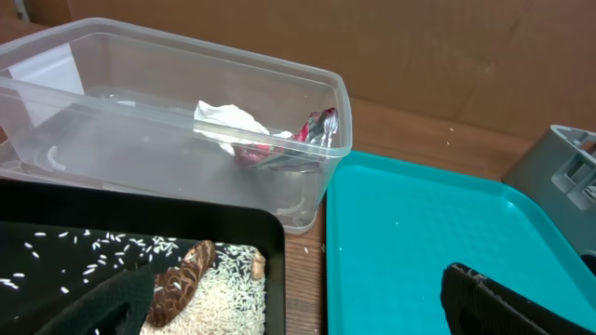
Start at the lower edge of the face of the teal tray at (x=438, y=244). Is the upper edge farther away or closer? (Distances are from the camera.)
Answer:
Farther away.
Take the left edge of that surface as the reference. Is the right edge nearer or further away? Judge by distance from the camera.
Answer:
Further away.
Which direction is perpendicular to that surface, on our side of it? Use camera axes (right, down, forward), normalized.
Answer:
x=0.21, y=-0.77, z=-0.61
